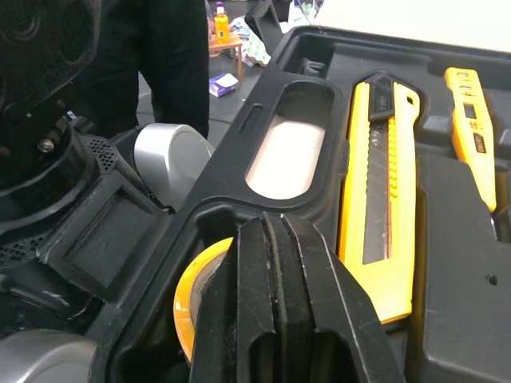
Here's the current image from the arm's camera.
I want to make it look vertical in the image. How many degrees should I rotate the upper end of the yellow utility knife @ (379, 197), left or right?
turn it 1° left
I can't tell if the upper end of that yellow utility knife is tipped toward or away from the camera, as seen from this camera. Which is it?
away from the camera
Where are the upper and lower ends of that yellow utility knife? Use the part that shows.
(380, 73) and (377, 321)
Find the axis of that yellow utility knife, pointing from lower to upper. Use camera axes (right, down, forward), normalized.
x=0.27, y=-0.71, z=0.65
